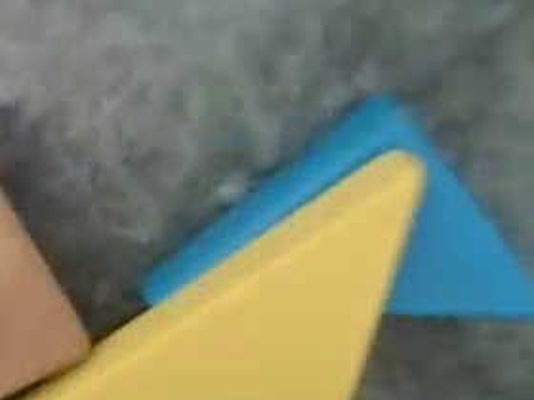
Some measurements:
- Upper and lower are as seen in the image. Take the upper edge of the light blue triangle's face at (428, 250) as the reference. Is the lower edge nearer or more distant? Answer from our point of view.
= More distant.
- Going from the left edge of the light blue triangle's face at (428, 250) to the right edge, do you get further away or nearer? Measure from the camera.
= Further away.
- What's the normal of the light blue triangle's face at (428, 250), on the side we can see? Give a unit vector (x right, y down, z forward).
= [0.25, 0.33, -0.91]
